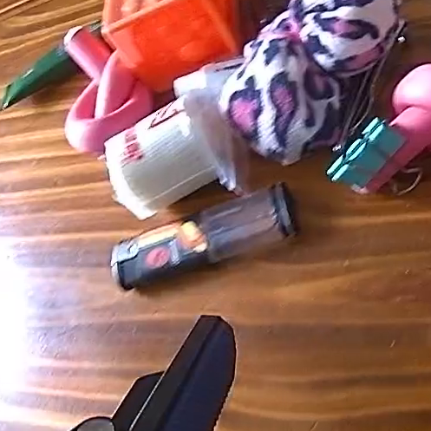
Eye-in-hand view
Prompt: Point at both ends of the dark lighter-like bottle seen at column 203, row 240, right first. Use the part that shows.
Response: column 297, row 210 and column 110, row 271

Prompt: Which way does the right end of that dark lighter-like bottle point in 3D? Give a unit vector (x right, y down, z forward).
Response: [0.91, -0.30, -0.27]

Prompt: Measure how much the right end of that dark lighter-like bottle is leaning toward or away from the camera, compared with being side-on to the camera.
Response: 19° toward the camera

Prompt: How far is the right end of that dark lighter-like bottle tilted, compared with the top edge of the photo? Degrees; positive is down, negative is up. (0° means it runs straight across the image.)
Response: -18

